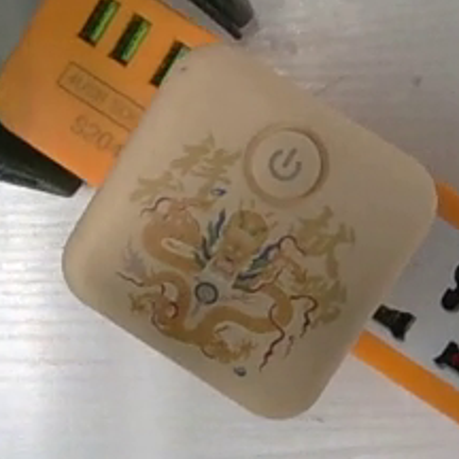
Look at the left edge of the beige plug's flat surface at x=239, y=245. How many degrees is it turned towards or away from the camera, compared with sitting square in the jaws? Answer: 5° away.
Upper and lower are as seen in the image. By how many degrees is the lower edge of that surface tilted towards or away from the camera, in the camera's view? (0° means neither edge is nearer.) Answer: 6° away.
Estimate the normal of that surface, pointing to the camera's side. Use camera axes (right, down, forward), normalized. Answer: (-0.11, 0.09, -0.99)
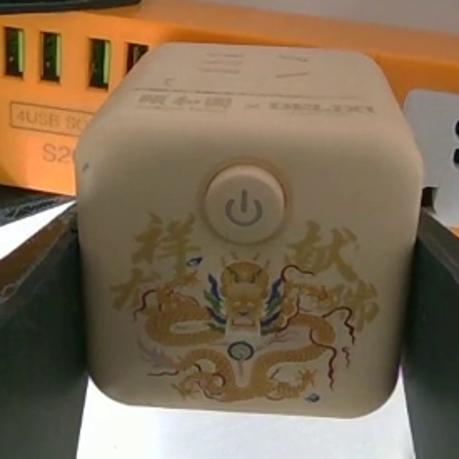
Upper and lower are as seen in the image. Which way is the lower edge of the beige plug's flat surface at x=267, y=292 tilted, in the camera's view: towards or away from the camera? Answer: Away.
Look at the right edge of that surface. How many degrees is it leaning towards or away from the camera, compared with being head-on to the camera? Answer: 1° towards.
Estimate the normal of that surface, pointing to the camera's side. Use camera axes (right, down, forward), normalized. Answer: (-0.06, 0.42, -0.90)
